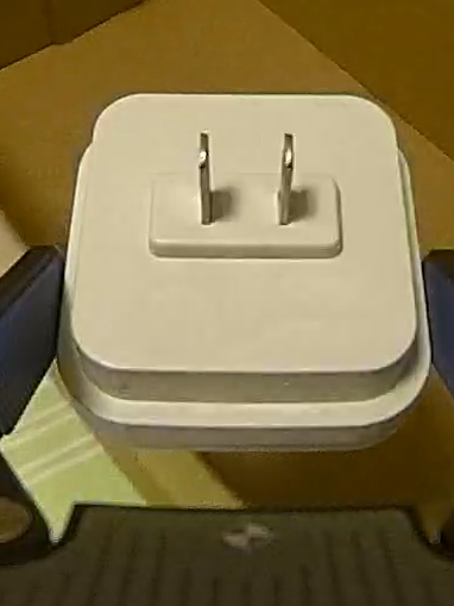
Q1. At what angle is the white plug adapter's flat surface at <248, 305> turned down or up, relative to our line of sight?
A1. up by 28 degrees

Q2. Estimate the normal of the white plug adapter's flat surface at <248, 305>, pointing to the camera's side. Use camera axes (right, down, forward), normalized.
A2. (-0.01, -0.48, -0.88)

